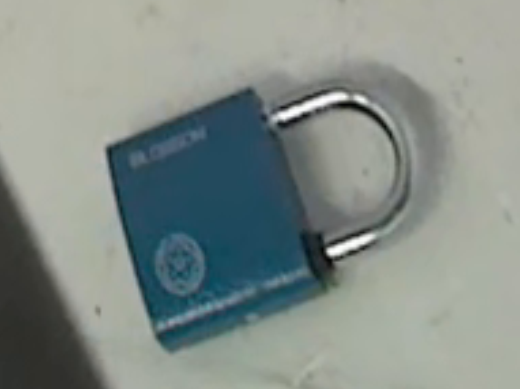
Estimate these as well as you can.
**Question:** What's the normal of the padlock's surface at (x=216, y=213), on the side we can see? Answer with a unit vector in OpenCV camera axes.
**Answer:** x=-0.28, y=-0.31, z=-0.91

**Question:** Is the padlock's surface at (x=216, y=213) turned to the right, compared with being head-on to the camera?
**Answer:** no

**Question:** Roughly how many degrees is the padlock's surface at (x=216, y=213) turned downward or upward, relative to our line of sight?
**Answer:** up by 19°

